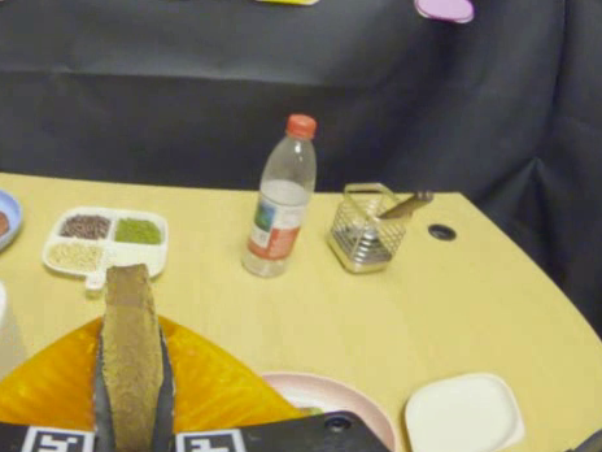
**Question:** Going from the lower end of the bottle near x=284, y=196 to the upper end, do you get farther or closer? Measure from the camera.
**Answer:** closer

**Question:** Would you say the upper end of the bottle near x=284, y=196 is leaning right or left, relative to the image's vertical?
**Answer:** right

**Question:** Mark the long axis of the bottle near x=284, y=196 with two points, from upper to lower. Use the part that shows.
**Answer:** x=302, y=114 and x=260, y=276

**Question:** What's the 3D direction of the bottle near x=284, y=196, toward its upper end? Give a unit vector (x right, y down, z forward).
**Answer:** x=0.22, y=-0.89, z=-0.39

